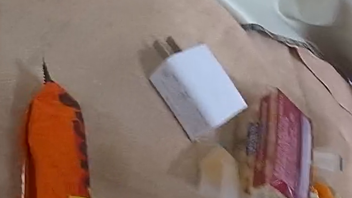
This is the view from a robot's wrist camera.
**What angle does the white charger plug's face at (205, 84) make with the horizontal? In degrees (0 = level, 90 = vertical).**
2°.

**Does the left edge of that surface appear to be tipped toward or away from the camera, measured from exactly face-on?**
Toward the camera.

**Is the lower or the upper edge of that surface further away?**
The upper edge.

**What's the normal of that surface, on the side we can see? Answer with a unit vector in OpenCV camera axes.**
[0.53, -0.44, -0.73]

